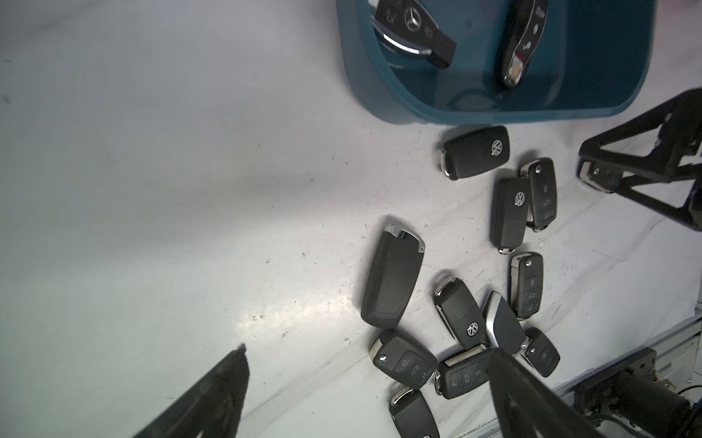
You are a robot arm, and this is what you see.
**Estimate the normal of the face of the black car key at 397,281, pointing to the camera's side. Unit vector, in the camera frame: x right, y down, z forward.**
(0.32, 0.12, -0.94)

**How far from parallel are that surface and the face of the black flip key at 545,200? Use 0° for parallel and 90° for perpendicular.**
8 degrees

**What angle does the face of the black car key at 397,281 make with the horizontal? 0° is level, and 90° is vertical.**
3 degrees

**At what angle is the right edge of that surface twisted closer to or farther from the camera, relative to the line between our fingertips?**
Farther from the camera by 20 degrees

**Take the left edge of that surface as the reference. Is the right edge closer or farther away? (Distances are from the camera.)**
Farther away

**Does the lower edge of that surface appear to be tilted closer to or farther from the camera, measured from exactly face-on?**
Farther from the camera

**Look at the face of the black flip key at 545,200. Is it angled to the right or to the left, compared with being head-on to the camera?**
To the right

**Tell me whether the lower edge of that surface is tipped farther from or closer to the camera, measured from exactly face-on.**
Farther from the camera

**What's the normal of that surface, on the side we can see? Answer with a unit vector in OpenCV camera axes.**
(0.23, 0.22, -0.95)

